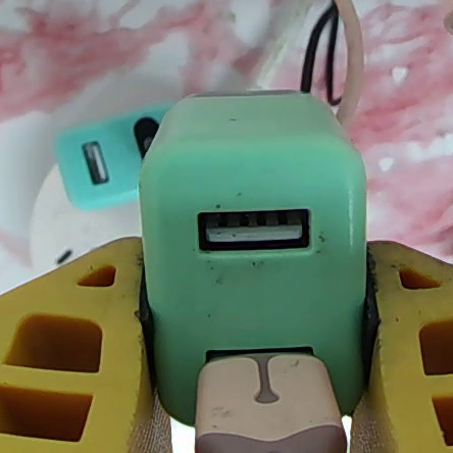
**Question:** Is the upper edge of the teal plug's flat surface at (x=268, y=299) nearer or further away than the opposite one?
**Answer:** nearer

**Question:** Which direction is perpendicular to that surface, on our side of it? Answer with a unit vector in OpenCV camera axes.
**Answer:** [-0.02, 0.29, -0.96]

